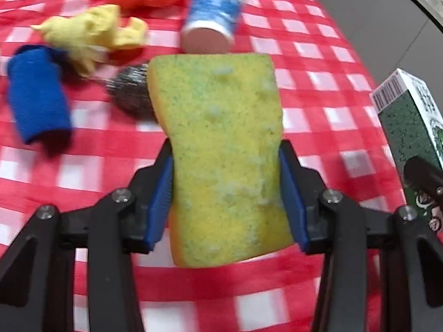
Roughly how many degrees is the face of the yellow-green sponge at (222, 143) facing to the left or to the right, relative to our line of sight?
14 degrees right

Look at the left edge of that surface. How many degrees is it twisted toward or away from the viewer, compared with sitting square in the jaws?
13 degrees toward

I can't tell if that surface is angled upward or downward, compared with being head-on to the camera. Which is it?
up

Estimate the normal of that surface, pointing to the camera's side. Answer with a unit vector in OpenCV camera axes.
x=0.23, y=-0.13, z=-0.97

